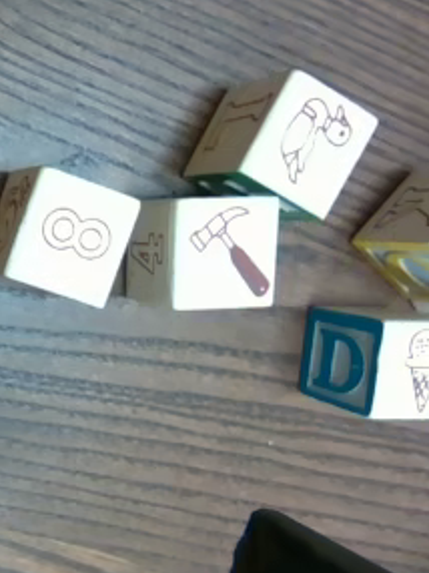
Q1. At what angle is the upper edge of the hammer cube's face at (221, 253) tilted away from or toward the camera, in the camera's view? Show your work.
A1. Normal (right, down, forward): x=0.53, y=0.12, z=-0.84
Result: Toward by 5 deg

